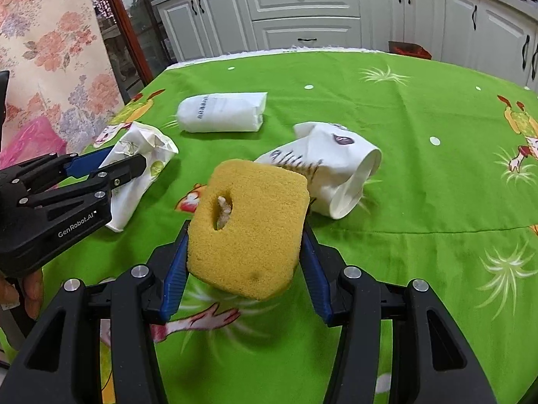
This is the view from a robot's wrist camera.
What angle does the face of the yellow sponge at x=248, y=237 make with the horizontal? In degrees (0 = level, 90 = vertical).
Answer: 11°
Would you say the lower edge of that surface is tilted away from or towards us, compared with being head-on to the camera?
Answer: towards
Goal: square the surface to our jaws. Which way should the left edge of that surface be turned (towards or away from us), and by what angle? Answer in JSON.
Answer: {"turn": "towards", "degrees": 6}
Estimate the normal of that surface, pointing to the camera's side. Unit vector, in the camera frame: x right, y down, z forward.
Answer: (-0.02, -0.45, -0.89)
